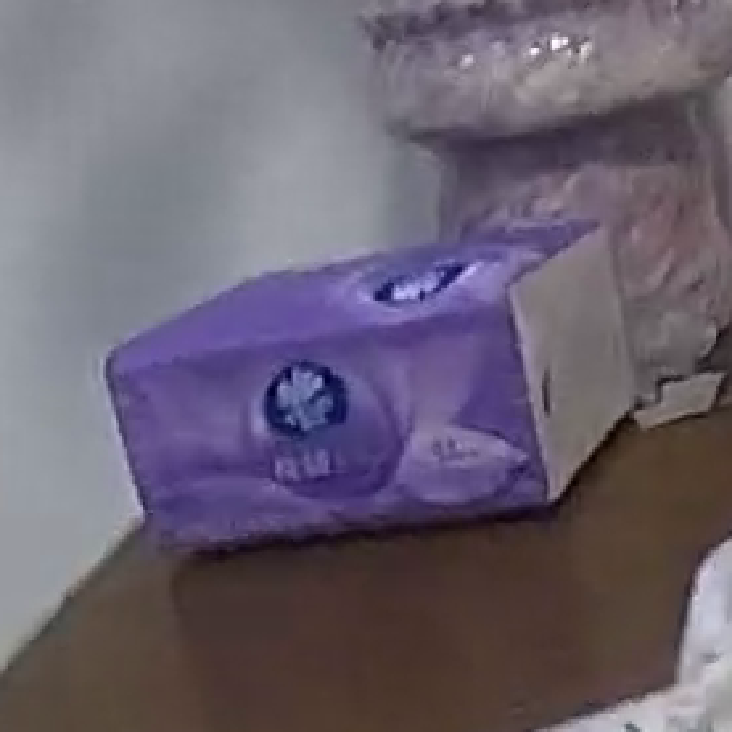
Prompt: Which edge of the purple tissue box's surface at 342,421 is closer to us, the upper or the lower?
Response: the upper edge

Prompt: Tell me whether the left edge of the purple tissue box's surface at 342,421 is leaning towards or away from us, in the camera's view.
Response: away from us

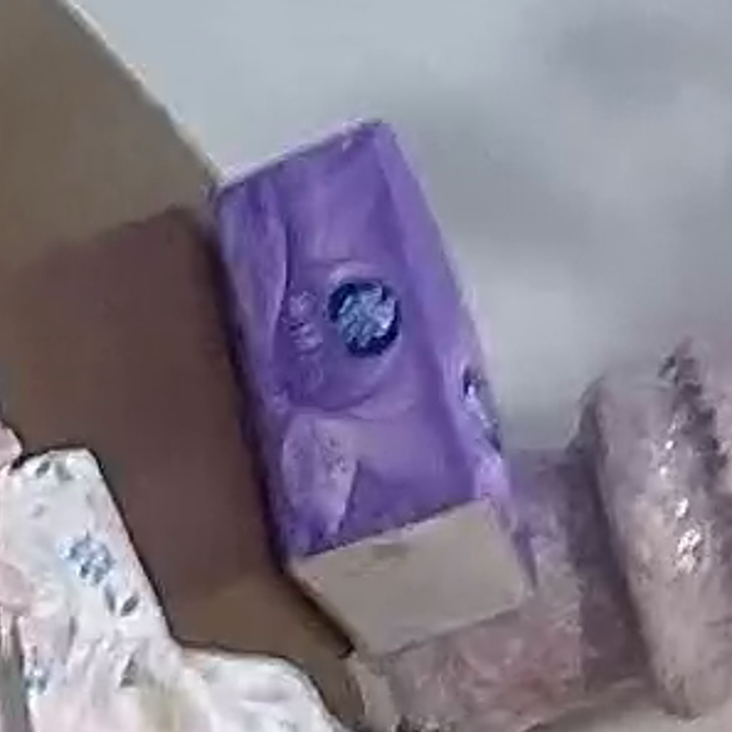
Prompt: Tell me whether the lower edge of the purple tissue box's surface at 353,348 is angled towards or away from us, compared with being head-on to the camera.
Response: towards us

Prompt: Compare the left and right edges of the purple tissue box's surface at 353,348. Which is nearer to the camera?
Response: the right edge

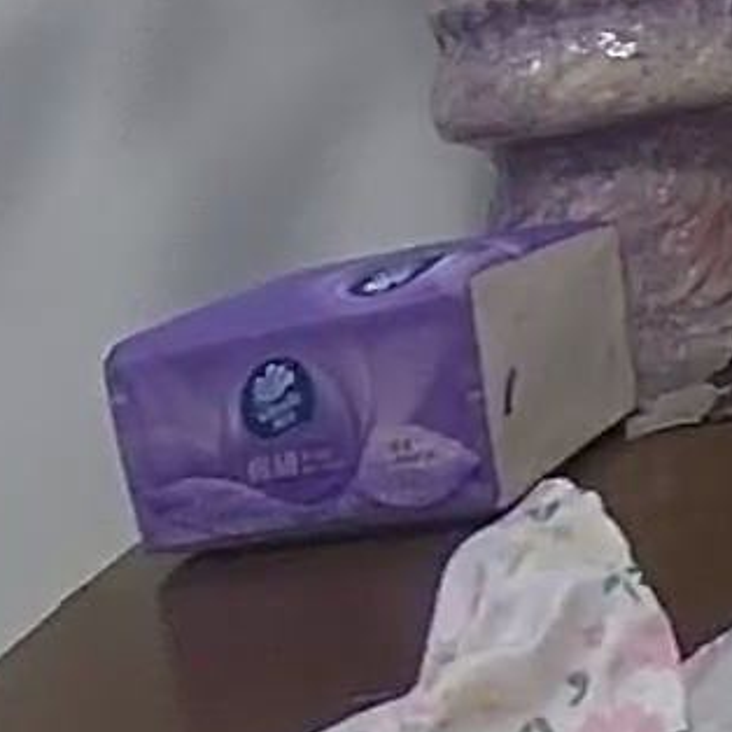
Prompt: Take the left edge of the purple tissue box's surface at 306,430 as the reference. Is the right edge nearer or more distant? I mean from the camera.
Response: nearer

